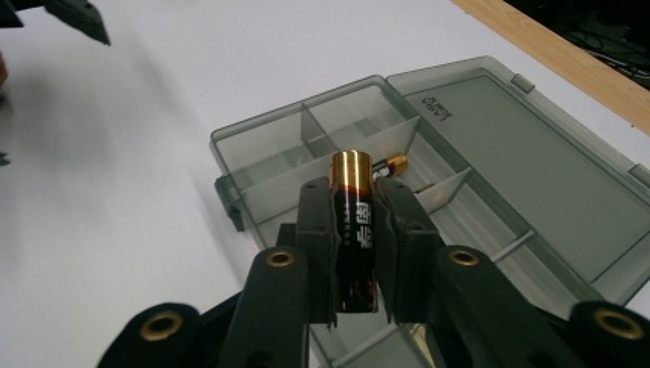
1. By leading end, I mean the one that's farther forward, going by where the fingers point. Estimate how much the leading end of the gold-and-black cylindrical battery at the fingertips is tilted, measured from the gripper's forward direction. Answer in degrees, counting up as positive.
51
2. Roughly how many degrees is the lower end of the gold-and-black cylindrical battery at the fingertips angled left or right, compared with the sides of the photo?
right by 2°
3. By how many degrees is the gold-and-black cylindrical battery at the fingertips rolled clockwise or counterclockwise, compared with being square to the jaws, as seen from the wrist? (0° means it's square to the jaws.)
counterclockwise by 1°
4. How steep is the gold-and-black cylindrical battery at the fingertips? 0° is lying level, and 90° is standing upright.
12°
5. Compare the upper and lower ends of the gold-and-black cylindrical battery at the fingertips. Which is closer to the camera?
the lower end
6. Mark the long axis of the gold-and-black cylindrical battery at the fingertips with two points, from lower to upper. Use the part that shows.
(358, 312) and (351, 150)
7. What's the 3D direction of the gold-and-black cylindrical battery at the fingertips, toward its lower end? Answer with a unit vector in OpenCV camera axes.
x=0.01, y=0.93, z=-0.36
